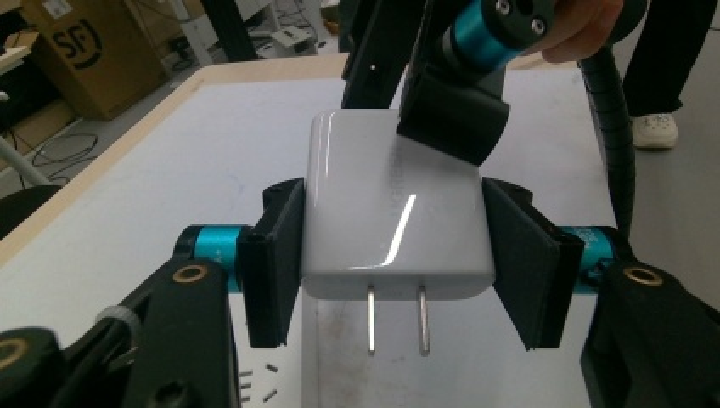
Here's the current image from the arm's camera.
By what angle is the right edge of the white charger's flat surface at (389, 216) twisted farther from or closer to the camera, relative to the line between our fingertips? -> 0 degrees
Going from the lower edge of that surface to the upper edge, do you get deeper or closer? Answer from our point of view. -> deeper
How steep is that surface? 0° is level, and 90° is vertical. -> 20 degrees
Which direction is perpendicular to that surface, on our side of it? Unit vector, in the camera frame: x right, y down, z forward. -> x=0.00, y=-0.48, z=-0.88
